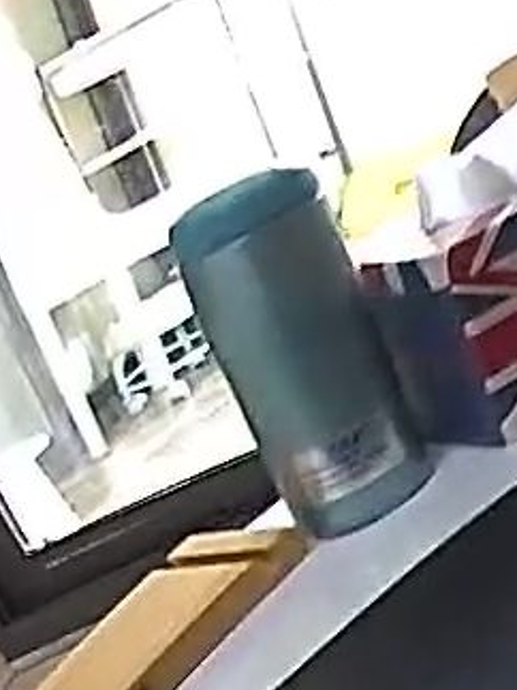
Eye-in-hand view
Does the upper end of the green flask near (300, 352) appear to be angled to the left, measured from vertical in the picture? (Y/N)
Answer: Y
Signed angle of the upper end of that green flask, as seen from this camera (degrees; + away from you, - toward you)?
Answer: -12
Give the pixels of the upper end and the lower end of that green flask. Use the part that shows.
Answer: (237, 180) and (371, 525)
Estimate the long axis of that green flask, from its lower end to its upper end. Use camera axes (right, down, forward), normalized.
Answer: x=-0.41, y=-0.89, z=-0.18
